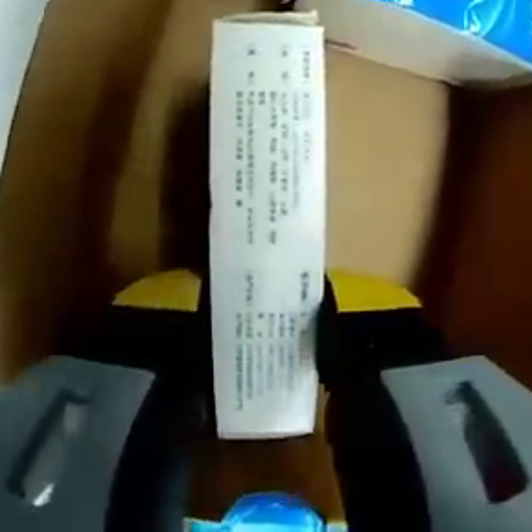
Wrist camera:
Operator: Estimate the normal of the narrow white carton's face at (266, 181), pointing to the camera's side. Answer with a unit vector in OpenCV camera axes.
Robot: x=0.06, y=0.31, z=-0.95
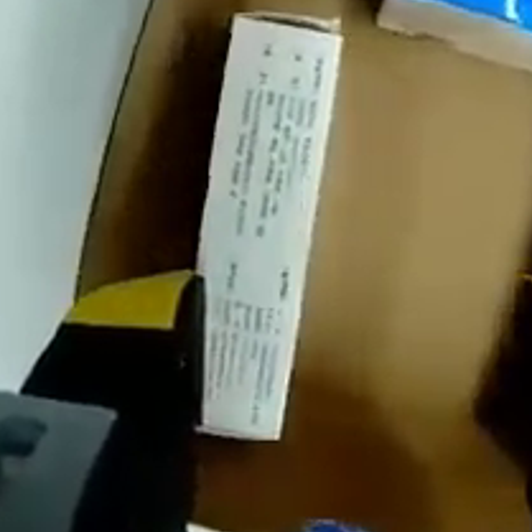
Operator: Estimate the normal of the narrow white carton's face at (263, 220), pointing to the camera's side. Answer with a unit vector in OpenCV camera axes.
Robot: x=-0.05, y=0.25, z=-0.97
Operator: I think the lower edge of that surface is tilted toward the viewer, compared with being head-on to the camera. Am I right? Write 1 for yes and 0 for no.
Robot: 0
